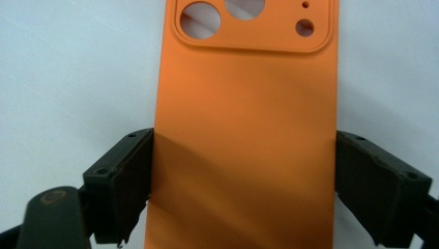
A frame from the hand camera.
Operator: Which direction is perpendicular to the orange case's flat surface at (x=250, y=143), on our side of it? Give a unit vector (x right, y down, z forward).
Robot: x=-0.02, y=-0.05, z=-1.00
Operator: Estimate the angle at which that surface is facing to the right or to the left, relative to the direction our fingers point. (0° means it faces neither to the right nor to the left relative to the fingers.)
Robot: 1° left
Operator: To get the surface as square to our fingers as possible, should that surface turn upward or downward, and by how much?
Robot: turn it 21° down
